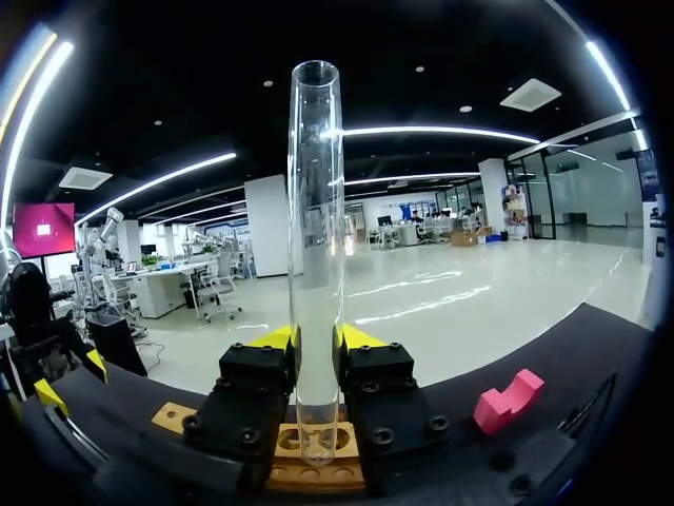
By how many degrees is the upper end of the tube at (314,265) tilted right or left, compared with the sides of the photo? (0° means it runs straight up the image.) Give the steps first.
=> Ends: upper (314,61); lower (320,466)
Result: 1° left
